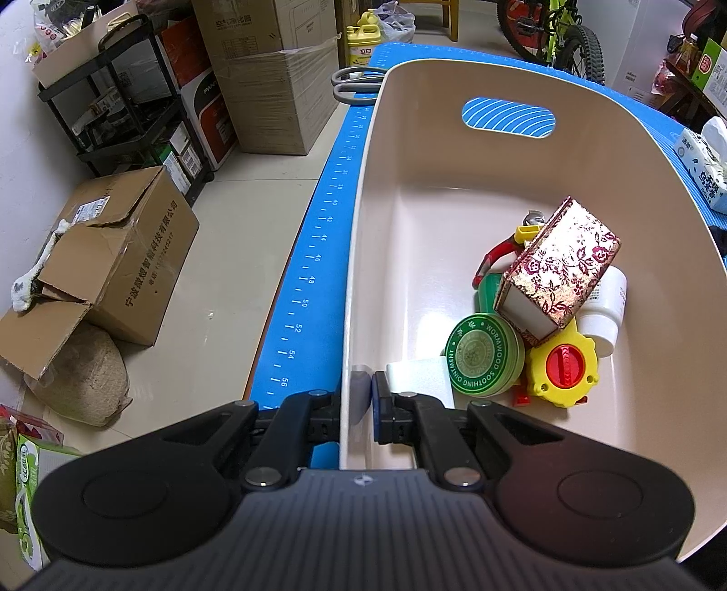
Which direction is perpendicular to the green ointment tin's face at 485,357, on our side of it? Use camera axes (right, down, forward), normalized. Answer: (-0.24, -0.10, -0.97)
